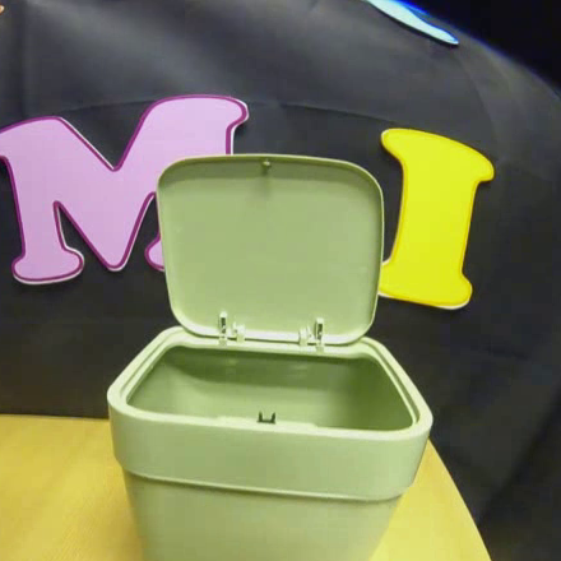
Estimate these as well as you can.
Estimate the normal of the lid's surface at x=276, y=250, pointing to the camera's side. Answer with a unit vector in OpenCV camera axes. (0.03, 0.18, -0.98)
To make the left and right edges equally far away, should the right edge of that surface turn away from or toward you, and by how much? Turn it 1 deg toward me
